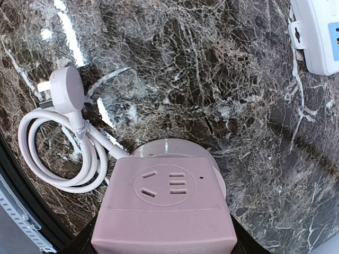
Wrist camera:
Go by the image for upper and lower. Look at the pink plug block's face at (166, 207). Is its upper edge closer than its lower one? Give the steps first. Normal (right, down, forward): x=0.01, y=-0.90, z=-0.43
Result: no
